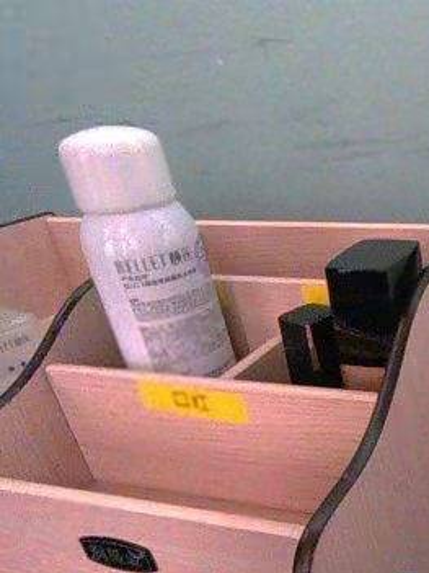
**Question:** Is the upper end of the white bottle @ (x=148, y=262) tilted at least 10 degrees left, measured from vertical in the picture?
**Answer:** Yes

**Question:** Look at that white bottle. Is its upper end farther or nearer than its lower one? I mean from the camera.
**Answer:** Nearer

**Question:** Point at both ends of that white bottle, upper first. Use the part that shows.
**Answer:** (x=99, y=126) and (x=191, y=382)

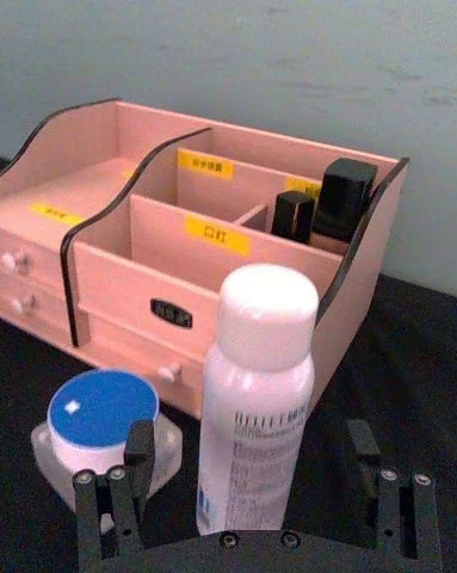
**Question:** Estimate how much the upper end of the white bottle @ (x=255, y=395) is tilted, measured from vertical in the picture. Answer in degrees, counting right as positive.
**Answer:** 7

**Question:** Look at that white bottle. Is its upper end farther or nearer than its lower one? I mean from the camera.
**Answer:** Nearer

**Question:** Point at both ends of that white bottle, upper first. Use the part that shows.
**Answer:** (x=271, y=265) and (x=236, y=541)

